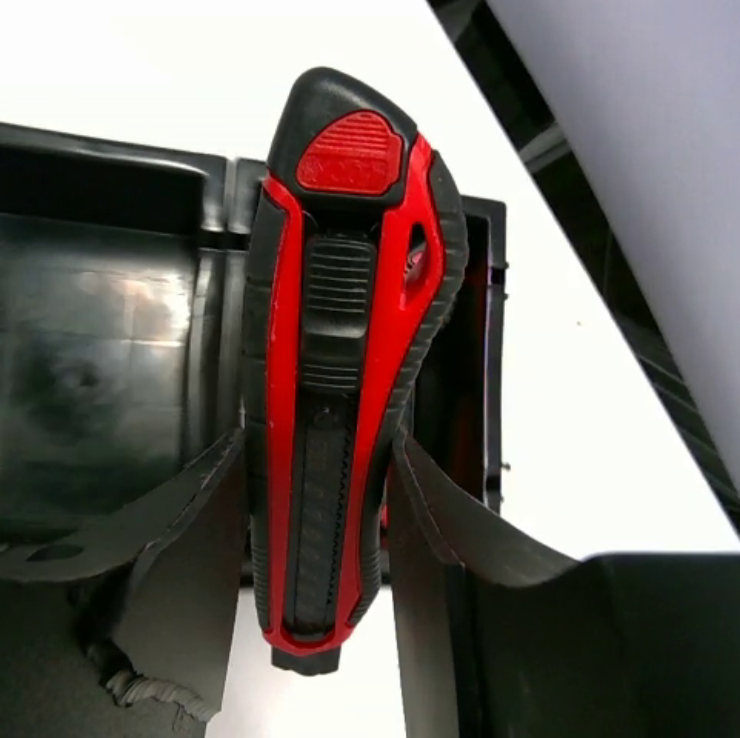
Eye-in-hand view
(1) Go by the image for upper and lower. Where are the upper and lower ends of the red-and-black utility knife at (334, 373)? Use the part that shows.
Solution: (372, 73) and (296, 672)
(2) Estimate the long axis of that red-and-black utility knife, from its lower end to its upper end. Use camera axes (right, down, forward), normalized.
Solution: x=0.14, y=-0.88, z=-0.45
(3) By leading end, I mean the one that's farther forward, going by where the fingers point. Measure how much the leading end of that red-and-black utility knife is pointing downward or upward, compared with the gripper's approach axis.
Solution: up by 67°
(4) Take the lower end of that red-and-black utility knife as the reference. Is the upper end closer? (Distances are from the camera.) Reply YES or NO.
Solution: YES
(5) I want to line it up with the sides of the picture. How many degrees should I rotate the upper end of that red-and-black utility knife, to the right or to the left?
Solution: turn it left by 7°
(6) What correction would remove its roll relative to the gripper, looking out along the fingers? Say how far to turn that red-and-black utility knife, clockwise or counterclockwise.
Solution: turn it CCW by 7°
